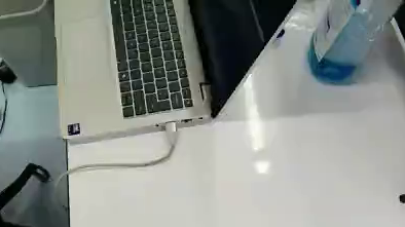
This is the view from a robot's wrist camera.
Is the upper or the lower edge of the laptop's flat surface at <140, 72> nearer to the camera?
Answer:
Lower.
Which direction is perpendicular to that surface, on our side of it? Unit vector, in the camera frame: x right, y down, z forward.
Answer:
x=0.11, y=-0.65, z=-0.75
